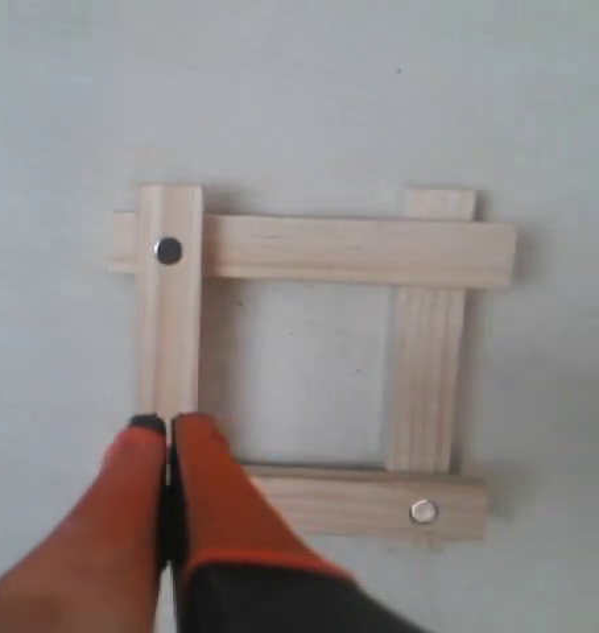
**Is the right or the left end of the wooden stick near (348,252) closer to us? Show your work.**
Ends: left (203,247); right (514,259)
Axis, right to left (right, down, forward): [-0.99, -0.04, -0.14]
Result: left

